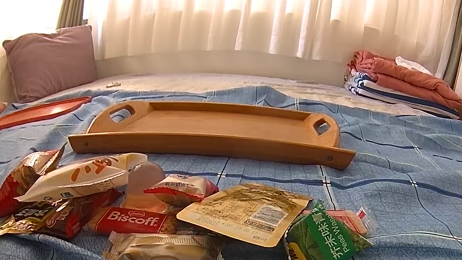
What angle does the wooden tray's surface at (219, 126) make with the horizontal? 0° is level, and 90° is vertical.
1°
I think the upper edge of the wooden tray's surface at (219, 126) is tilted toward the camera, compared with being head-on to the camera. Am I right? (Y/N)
N
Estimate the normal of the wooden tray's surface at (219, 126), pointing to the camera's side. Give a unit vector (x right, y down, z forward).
[0.07, -0.97, -0.24]
